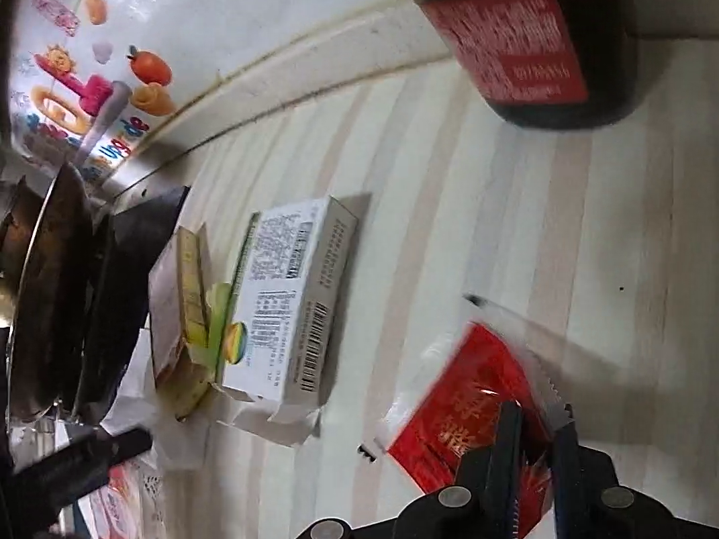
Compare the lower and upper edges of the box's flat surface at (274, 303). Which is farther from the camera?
The upper edge
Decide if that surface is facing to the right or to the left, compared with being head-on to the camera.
To the left
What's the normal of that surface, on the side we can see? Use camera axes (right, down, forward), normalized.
(-0.58, -0.34, -0.74)
